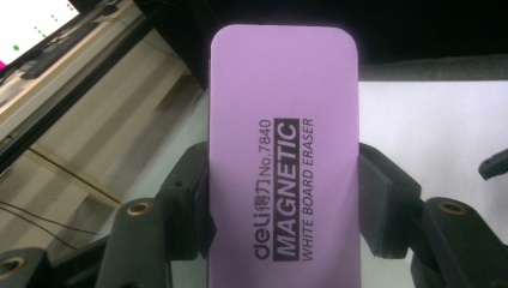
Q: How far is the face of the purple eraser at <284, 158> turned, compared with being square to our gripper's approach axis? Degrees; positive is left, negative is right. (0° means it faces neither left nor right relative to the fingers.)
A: -2
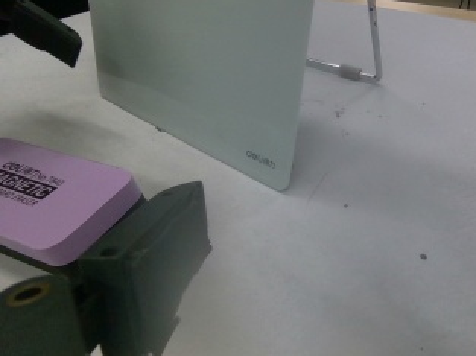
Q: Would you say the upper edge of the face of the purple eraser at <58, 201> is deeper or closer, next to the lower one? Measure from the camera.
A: deeper
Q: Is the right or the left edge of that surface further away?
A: left
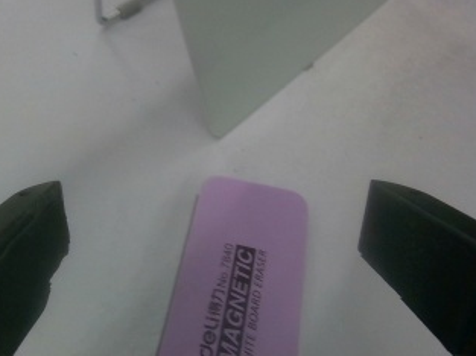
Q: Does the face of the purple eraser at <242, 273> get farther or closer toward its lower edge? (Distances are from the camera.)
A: closer
